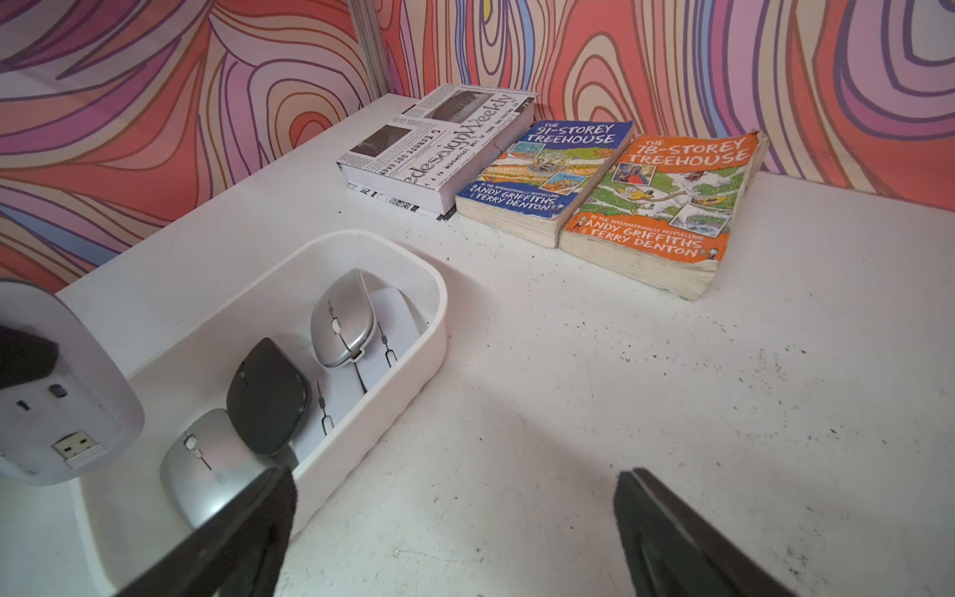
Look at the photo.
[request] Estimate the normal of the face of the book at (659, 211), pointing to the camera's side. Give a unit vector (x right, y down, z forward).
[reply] x=-0.17, y=-0.67, z=-0.72
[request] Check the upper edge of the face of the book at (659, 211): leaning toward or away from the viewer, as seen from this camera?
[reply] Away.
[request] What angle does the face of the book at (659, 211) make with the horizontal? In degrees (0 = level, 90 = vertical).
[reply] 4°.
